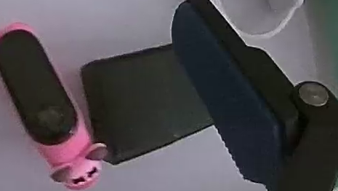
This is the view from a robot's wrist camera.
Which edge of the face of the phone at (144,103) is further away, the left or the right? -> Right
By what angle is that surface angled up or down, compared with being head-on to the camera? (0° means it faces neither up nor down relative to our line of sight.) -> 3 degrees up
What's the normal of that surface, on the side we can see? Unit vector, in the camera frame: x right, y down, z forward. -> (0.40, -0.07, -0.92)
